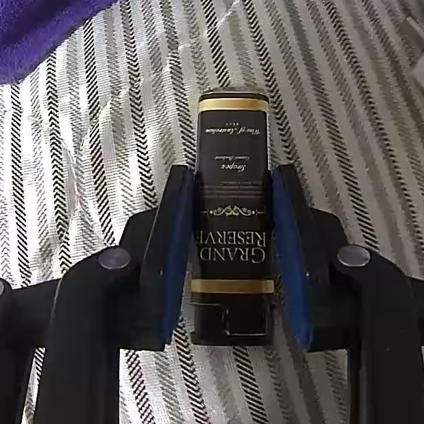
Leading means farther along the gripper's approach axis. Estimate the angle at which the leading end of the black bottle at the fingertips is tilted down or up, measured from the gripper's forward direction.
46 degrees up.
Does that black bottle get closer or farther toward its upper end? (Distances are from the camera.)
Farther.
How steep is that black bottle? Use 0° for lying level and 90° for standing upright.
1 degree.
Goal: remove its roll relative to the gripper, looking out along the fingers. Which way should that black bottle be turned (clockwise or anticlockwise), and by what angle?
0 degrees.
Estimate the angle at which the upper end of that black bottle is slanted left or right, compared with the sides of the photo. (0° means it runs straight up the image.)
0 degrees.
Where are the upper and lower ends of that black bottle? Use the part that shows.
[231, 91] and [232, 345]
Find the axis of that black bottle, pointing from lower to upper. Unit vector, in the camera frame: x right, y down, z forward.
(0.01, -0.99, 0.16)
